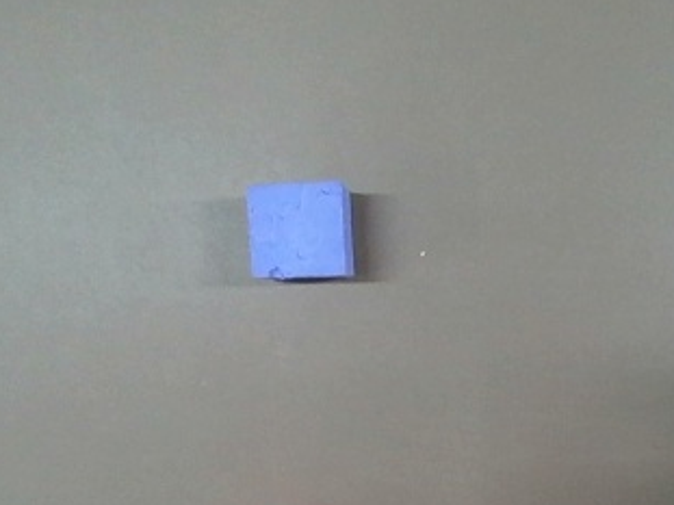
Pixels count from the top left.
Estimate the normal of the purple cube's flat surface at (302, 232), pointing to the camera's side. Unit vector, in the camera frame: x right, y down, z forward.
(-0.11, -0.01, -0.99)
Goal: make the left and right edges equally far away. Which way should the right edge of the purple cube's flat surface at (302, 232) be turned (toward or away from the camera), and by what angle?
turn it 8° away from the camera
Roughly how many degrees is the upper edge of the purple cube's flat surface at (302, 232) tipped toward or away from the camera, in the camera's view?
2° away
